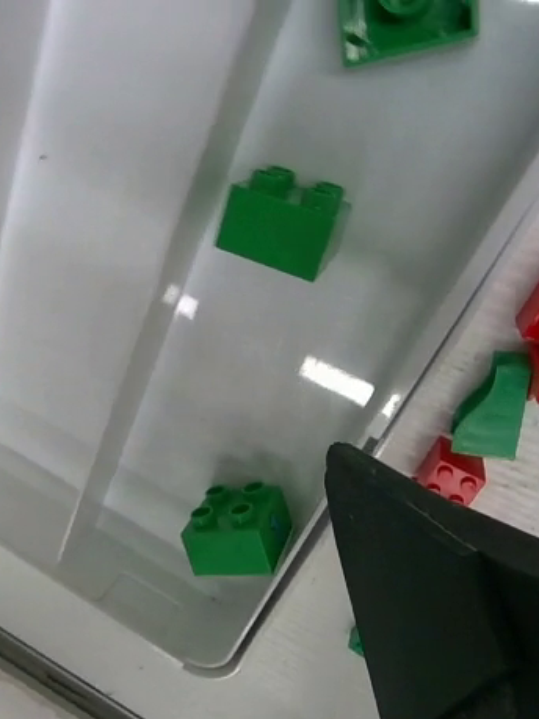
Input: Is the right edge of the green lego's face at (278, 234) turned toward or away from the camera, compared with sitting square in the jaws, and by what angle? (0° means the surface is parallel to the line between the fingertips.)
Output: toward by 22 degrees
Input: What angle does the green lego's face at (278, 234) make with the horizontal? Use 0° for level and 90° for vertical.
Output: 1 degree
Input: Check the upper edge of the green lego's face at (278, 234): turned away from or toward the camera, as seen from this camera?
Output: toward
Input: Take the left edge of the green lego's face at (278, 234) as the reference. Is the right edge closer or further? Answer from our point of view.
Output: closer
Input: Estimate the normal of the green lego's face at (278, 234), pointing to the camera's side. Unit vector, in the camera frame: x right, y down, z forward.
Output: (-0.24, 0.37, -0.90)
